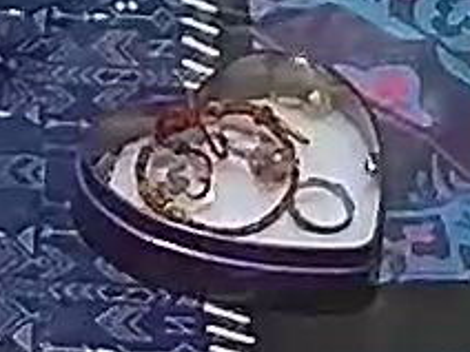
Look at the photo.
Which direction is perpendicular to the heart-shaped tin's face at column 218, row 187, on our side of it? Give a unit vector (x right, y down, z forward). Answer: [0.20, -0.60, -0.78]
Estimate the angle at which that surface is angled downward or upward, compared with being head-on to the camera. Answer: 37 degrees up.
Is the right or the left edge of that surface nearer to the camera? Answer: Left.
